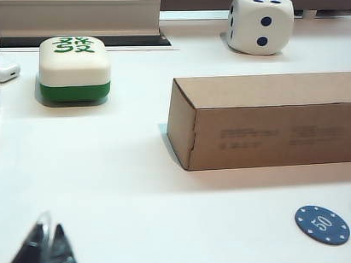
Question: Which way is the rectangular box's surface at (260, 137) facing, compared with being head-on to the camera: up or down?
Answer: down

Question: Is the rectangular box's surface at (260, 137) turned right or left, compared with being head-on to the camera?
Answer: right

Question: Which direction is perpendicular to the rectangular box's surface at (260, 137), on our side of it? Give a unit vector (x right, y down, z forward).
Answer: x=0.29, y=0.51, z=-0.81

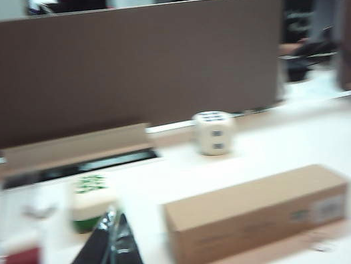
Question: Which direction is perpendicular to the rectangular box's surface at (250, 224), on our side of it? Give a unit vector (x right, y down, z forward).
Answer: x=0.35, y=0.31, z=-0.88

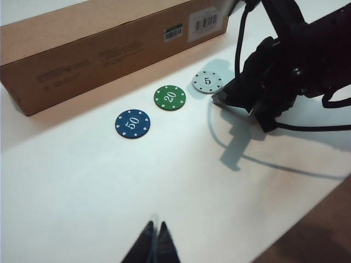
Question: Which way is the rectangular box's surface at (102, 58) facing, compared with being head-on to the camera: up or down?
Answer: down

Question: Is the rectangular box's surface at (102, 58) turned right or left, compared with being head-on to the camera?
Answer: right

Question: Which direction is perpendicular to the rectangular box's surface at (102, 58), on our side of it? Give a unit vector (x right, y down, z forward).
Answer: x=0.59, y=0.64, z=-0.49

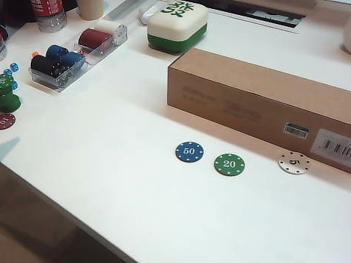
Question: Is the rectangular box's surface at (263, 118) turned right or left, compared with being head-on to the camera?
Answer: left

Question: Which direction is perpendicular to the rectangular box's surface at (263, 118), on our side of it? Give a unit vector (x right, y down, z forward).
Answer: x=-0.54, y=0.52, z=-0.66

